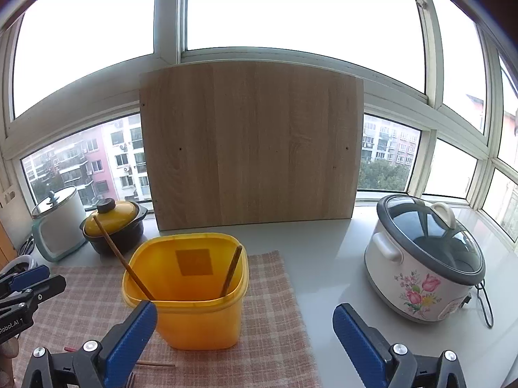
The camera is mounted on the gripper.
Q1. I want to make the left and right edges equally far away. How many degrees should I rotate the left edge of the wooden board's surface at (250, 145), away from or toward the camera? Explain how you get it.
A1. Normal (right, down, forward): [0.16, 0.32, -0.94]
Result: turn it 7° away from the camera

